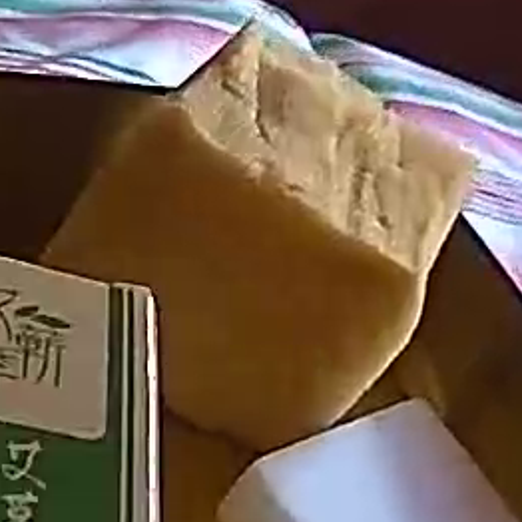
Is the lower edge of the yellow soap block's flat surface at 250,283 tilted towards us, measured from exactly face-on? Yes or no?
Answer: No
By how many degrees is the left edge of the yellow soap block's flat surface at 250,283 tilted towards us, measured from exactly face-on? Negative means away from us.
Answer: -8
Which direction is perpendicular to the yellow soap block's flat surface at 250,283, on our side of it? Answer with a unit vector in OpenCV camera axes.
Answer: (-0.11, 0.44, -0.89)
